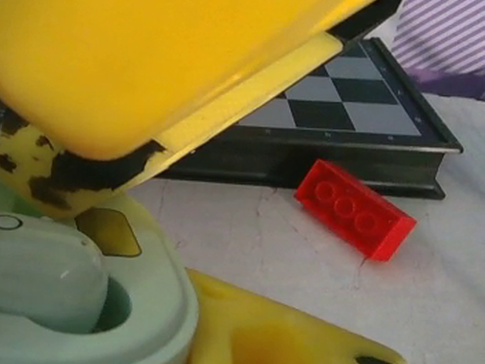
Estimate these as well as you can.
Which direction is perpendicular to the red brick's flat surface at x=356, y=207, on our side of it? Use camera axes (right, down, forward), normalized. (-0.60, -0.14, -0.79)
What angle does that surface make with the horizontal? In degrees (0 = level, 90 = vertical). 59°
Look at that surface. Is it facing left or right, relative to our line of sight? left
